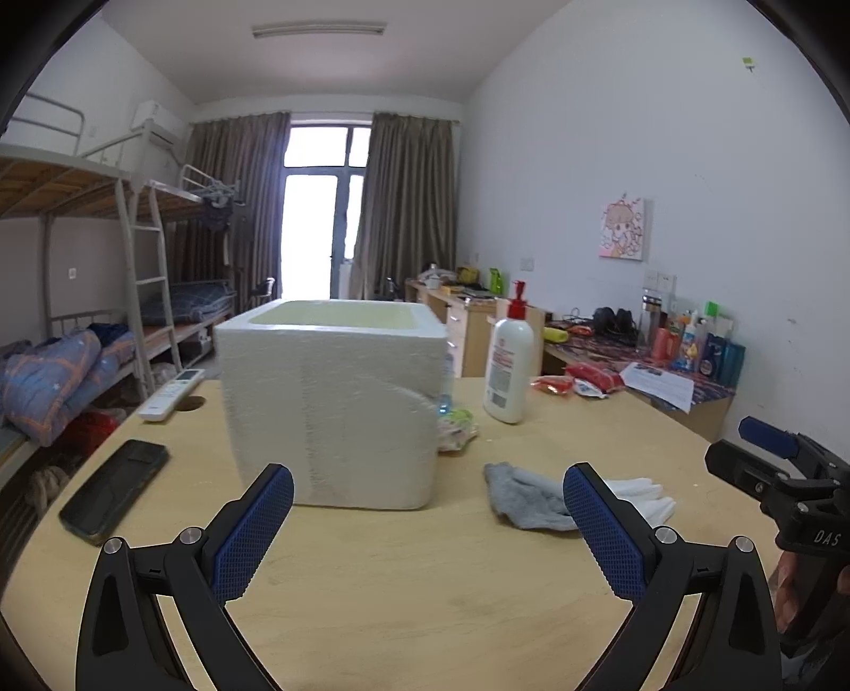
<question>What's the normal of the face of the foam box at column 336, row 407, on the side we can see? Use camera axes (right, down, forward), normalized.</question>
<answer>x=0.11, y=0.27, z=-0.96</answer>
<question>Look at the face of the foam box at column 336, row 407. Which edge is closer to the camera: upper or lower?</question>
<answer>The upper edge</answer>
